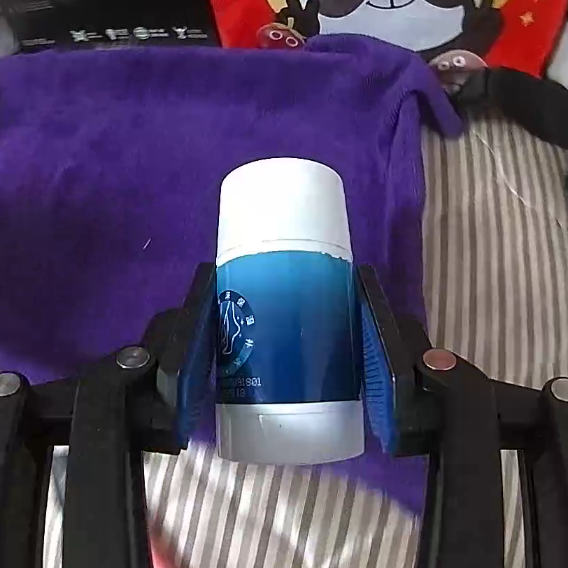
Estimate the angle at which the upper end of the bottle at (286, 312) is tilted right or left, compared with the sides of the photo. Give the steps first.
Ends: upper (282, 158); lower (290, 464)
Result: 2 deg left.

